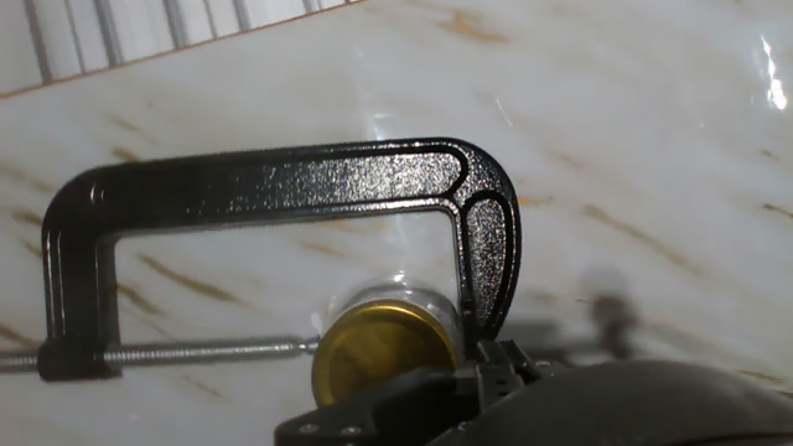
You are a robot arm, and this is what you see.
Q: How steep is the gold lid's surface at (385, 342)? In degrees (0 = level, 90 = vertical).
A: 4 degrees
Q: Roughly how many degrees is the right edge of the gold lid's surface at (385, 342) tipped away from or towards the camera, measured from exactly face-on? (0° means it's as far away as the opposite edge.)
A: Towards by 5 degrees
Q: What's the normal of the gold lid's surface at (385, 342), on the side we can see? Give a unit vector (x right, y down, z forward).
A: (-0.07, 0.02, -1.00)
